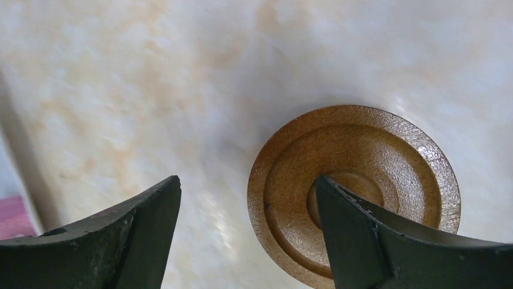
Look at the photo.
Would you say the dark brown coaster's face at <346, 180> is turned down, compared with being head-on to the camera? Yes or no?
yes
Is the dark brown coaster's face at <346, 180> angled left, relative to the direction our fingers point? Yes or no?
yes
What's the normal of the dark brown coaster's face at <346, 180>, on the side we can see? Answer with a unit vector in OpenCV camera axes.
x=-0.26, y=0.14, z=-0.95
